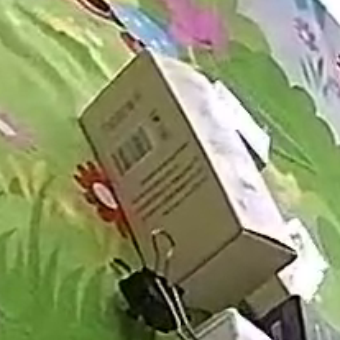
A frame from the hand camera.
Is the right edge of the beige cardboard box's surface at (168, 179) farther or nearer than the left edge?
nearer

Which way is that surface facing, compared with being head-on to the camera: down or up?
up

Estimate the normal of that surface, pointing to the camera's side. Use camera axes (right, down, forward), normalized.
x=-0.56, y=-0.21, z=-0.80

